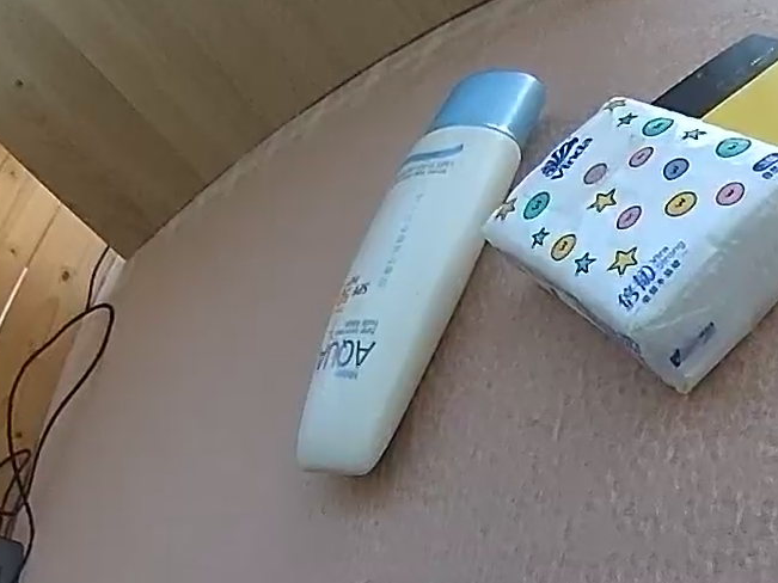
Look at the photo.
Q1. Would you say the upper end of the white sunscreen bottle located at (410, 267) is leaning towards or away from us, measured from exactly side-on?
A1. away from us

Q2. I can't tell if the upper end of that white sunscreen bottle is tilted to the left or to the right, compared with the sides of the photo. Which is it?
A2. to the right

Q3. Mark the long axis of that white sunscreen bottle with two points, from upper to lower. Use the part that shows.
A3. (516, 68) and (327, 477)

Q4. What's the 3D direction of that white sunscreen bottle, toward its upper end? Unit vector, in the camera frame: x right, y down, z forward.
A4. (0.36, -0.87, 0.33)

